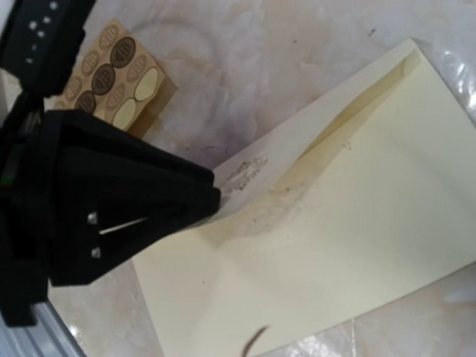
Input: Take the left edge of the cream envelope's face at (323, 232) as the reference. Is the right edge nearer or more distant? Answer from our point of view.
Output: nearer
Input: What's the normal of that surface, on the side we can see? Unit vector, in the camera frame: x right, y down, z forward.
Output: x=-0.51, y=-0.14, z=-0.85
